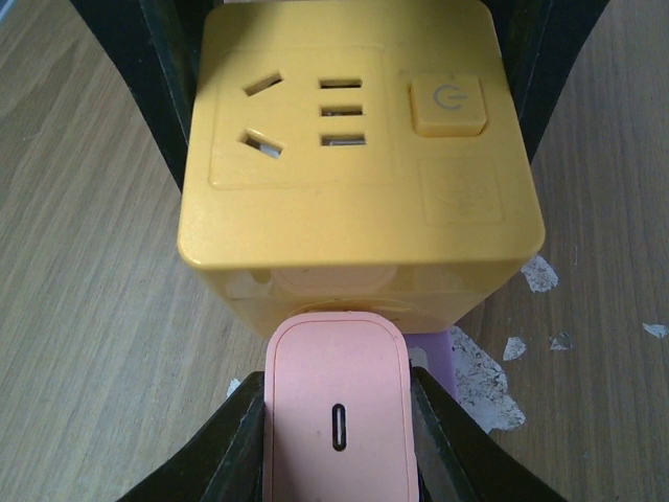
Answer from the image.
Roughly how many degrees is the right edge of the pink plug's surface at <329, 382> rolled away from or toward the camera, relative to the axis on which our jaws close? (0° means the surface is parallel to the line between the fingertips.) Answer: away from the camera by 1°
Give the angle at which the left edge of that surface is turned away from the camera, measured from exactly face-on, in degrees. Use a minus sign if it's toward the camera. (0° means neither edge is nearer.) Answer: 1
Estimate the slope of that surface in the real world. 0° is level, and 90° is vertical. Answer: 2°
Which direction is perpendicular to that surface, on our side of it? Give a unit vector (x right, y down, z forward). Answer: (0.00, -0.37, -0.93)
